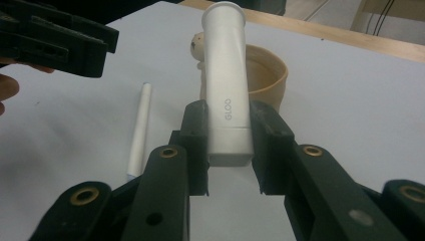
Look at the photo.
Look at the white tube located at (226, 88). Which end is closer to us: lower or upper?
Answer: The lower end
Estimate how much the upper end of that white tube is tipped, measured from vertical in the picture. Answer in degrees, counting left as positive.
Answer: 3
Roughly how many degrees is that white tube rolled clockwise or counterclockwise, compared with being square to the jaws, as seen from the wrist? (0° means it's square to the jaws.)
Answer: 1° counterclockwise
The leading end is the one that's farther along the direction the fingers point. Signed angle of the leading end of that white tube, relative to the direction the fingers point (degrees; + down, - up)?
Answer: -48
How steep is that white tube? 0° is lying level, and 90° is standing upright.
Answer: 18°
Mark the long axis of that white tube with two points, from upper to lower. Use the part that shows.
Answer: (222, 1) and (230, 166)
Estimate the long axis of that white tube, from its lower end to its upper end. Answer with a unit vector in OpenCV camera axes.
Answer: (-0.01, -0.90, 0.43)
